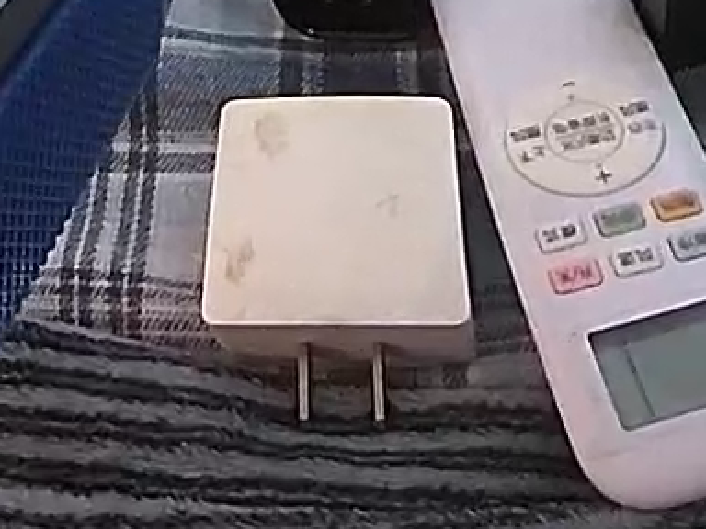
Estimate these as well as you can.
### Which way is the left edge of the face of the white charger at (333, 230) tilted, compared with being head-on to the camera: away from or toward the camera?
away from the camera

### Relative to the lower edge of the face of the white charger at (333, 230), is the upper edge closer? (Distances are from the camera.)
nope

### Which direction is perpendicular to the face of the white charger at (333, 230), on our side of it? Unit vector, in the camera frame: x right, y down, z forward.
x=-0.12, y=-0.43, z=-0.89

